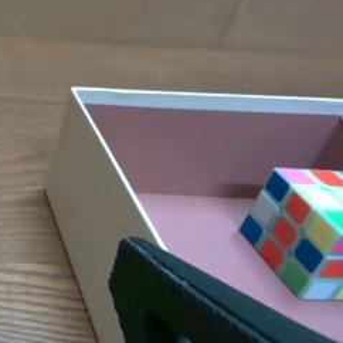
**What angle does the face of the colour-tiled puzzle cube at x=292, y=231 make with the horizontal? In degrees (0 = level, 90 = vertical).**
89 degrees.

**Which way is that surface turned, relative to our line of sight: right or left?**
Left.

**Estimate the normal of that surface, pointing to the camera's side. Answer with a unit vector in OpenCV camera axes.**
(-0.86, 0.02, -0.52)

